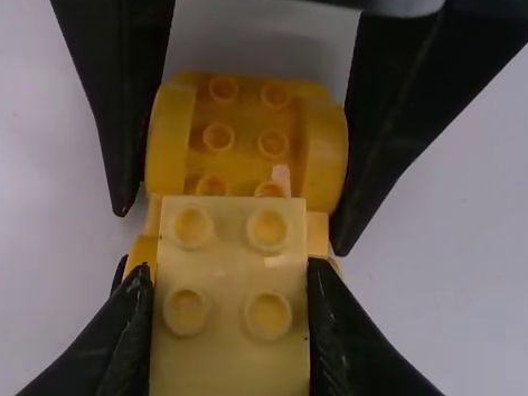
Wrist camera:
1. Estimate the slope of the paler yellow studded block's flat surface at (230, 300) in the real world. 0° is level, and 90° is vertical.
4°
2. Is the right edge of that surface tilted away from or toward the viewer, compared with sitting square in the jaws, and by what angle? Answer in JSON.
{"direction": "toward", "degrees": 1}
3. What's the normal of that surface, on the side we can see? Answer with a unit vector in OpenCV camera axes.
(0.09, -0.21, -0.97)
